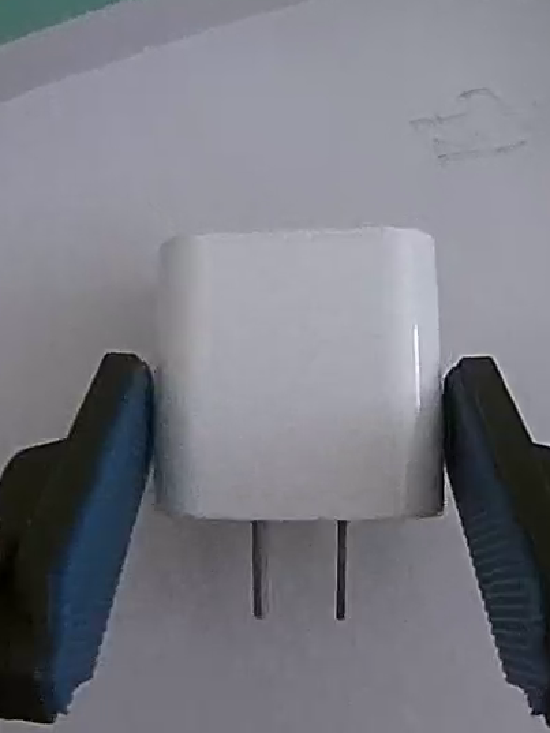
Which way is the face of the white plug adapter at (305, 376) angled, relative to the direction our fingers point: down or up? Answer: up
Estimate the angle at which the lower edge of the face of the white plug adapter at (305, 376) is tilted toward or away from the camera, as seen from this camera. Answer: toward by 6°
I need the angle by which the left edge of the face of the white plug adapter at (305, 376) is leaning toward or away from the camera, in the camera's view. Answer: away by 2°
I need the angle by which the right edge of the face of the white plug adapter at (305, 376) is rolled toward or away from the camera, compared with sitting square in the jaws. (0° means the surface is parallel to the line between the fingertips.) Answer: toward by 3°
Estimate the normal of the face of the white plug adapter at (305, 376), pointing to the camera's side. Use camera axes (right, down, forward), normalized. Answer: x=-0.07, y=-0.12, z=-0.99
